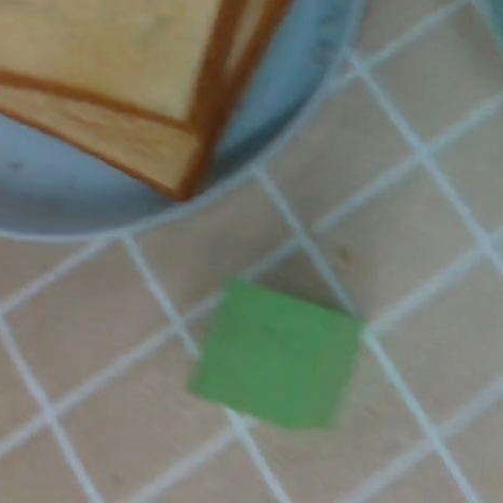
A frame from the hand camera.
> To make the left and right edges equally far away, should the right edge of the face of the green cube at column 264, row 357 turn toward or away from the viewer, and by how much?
Turn it away from the viewer by 21°
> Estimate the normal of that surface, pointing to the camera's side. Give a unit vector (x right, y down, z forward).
[-0.38, -0.16, -0.91]
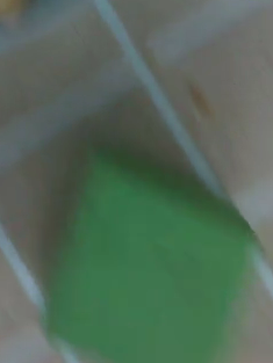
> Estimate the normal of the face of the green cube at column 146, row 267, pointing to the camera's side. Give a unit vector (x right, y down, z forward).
[0.07, 0.21, -0.98]
